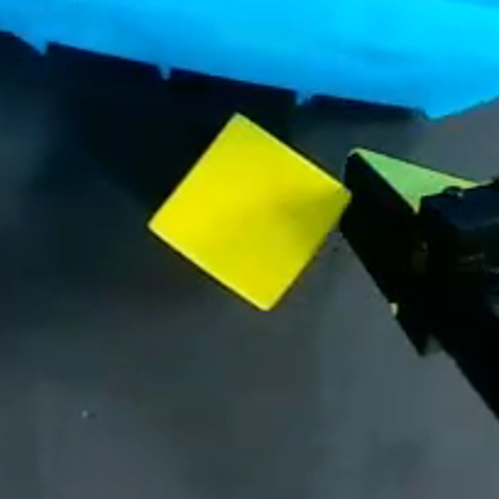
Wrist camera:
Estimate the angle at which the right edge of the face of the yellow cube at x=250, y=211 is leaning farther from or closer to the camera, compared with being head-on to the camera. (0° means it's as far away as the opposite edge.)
Farther from the camera by 5 deg.
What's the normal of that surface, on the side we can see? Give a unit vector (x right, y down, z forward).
(0.09, 0.10, -0.99)
